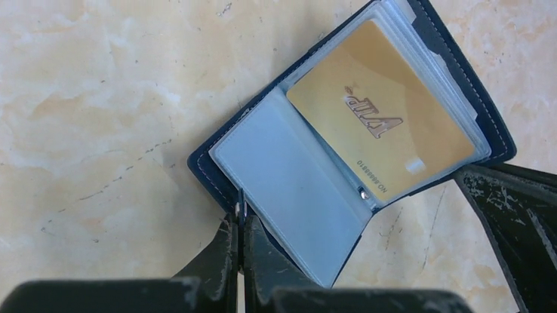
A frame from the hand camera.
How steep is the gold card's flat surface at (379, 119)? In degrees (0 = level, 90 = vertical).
54°
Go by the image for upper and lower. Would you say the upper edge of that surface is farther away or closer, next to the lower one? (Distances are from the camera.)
closer
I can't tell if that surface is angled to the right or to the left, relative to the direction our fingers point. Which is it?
left
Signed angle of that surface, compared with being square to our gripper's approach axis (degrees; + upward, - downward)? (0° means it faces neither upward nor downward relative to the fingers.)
17
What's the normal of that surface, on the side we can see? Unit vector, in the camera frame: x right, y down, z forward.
[-0.23, 0.45, -0.86]
